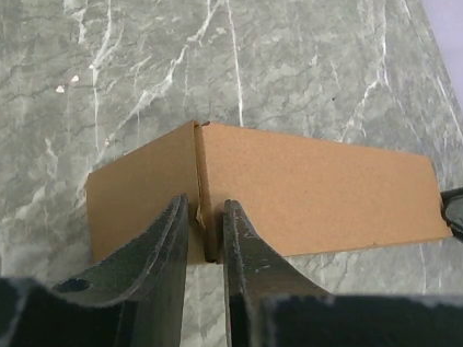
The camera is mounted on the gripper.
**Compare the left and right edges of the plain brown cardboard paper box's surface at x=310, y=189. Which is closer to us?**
left

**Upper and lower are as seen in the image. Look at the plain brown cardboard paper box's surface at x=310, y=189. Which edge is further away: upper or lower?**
upper

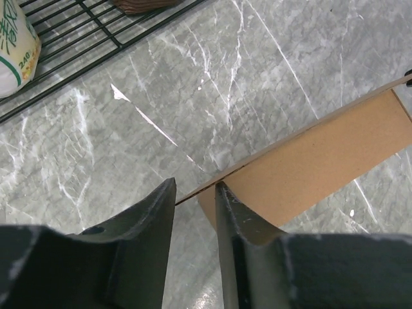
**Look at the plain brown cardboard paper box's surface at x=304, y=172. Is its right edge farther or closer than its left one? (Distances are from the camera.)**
farther

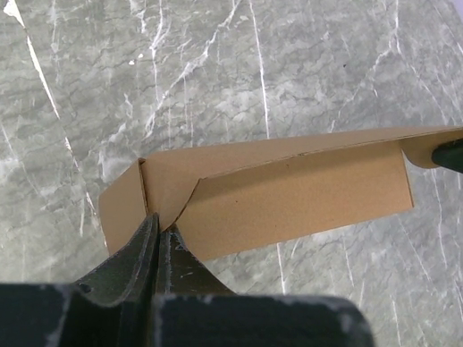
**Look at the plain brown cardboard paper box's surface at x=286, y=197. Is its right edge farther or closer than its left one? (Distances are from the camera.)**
farther

